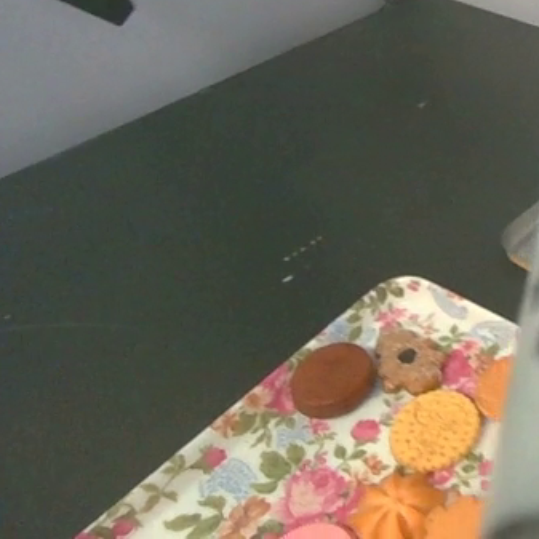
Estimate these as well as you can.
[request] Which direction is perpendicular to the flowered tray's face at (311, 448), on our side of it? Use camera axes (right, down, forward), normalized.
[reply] [-0.29, -0.72, -0.63]
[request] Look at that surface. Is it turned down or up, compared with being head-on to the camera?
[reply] up
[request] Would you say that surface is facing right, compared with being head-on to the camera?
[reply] no
